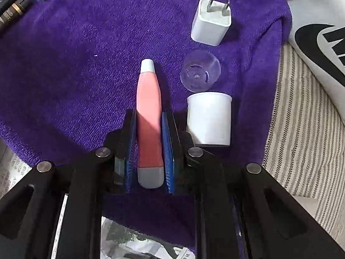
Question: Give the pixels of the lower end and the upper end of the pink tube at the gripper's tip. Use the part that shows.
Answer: 151,188 and 147,59

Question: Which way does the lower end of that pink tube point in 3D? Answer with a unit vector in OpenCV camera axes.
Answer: x=0.06, y=0.99, z=-0.15

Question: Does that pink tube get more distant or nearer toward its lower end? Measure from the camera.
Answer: nearer

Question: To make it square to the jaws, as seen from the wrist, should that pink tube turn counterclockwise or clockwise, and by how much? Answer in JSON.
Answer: {"turn": "CW", "degrees": 2}

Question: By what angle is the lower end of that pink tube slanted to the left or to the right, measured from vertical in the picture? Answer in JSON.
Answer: {"direction": "right", "degrees": 2}

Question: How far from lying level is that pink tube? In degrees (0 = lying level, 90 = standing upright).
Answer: 2 degrees

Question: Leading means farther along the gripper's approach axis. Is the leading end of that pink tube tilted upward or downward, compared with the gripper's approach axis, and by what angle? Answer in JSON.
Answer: {"direction": "up", "degrees": 48}

